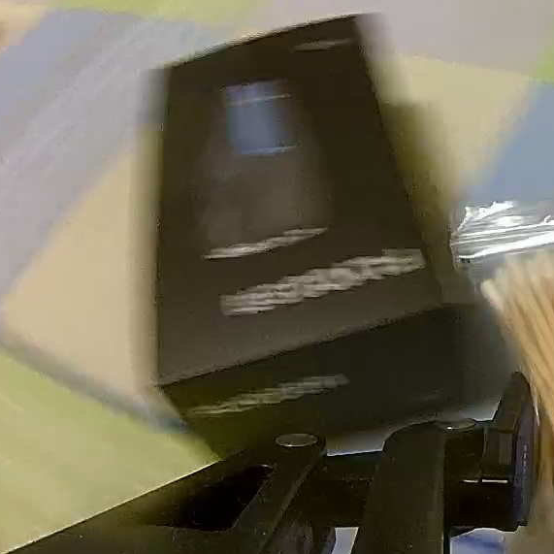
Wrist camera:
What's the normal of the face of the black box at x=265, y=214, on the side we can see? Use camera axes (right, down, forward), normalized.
x=-0.29, y=-0.57, z=-0.76

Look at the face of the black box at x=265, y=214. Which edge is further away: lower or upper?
The upper edge

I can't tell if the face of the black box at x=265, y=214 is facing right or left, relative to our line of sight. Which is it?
Left

